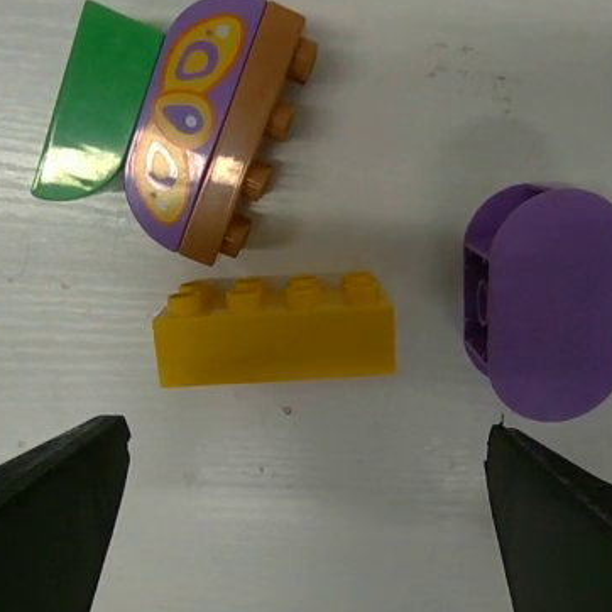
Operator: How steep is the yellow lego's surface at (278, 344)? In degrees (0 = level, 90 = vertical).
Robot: 1 deg
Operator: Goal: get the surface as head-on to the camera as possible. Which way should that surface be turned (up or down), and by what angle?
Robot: turn it up by 15 deg
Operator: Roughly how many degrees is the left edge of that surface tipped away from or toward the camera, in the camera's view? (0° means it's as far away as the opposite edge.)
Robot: away by 3 deg
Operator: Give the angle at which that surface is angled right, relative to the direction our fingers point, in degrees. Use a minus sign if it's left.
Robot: 2
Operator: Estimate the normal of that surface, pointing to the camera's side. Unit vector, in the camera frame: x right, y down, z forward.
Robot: [-0.02, 0.21, -0.98]
